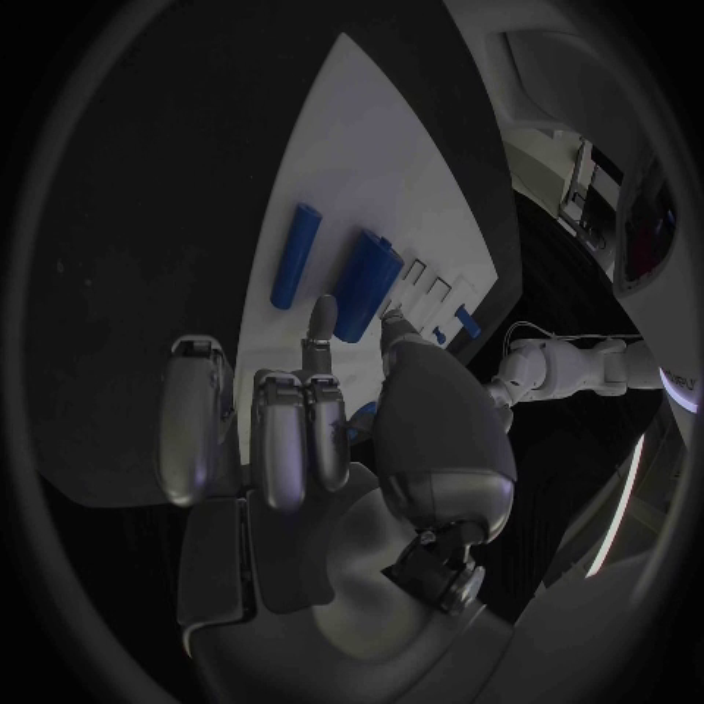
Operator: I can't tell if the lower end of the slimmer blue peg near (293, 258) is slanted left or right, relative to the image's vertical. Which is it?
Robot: left
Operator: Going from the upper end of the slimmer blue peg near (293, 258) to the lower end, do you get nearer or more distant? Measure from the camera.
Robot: more distant
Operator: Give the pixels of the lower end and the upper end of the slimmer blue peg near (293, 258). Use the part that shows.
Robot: (278, 308) and (311, 207)
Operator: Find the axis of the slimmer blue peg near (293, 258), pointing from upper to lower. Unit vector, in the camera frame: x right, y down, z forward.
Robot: x=-0.49, y=0.68, z=0.54
